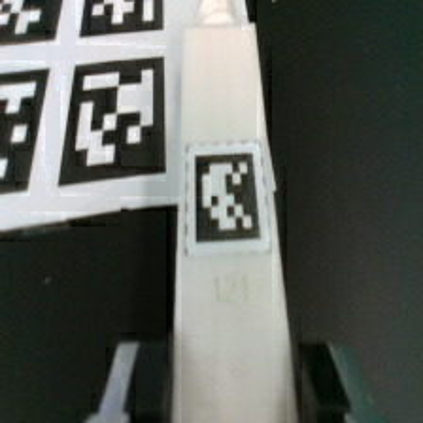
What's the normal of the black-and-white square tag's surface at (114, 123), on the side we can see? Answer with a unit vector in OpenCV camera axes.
(0.00, -0.58, -0.82)
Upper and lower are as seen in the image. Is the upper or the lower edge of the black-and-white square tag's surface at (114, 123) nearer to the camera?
the lower edge
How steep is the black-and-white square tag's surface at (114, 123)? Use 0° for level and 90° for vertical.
0°
